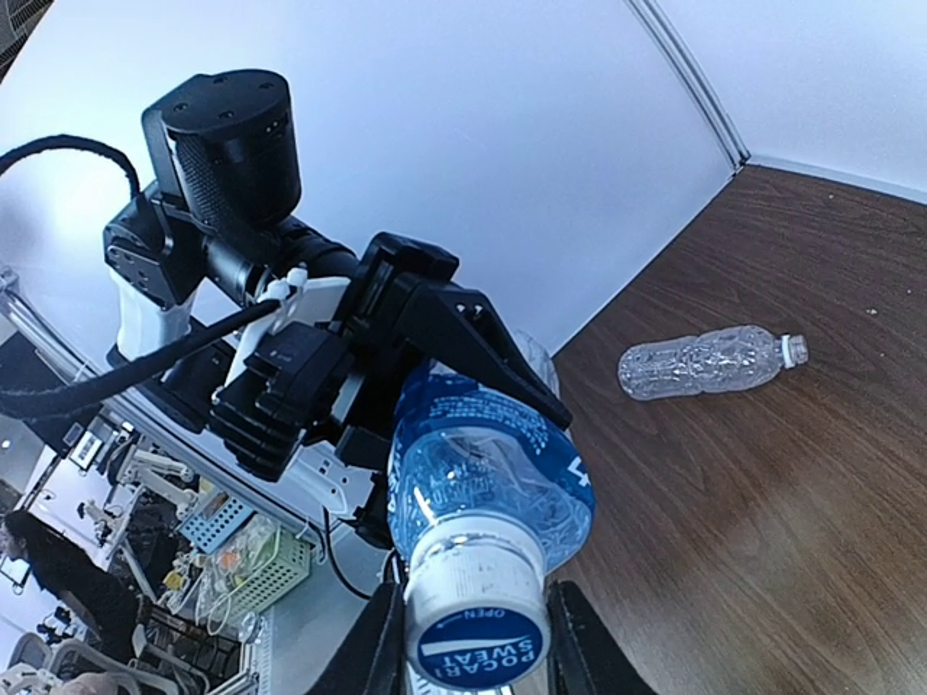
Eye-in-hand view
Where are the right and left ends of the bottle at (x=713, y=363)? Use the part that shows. (x=807, y=346) and (x=618, y=378)
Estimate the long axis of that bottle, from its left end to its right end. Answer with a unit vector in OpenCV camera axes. [0.64, -0.17, -0.75]
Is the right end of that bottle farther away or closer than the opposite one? Closer.
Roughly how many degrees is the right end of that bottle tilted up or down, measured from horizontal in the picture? Up by 10°.
